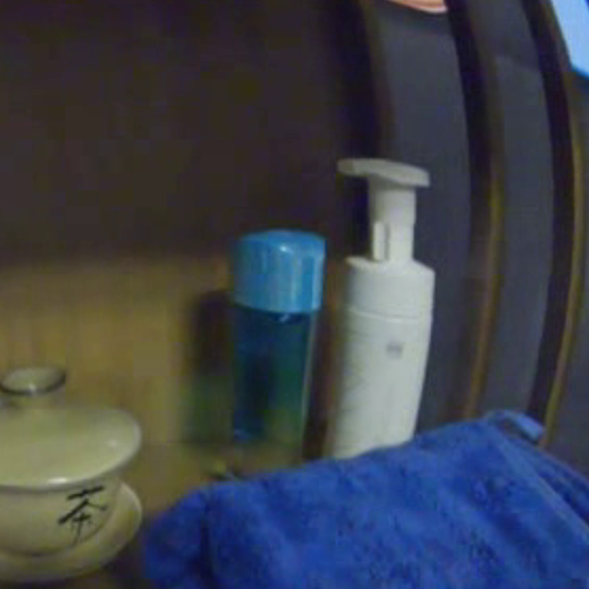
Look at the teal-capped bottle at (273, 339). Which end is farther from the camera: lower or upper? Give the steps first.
Ends: upper (278, 229); lower (262, 450)
Axis, lower to upper (right, down, forward): x=0.08, y=-0.97, z=-0.21
Result: Lower.

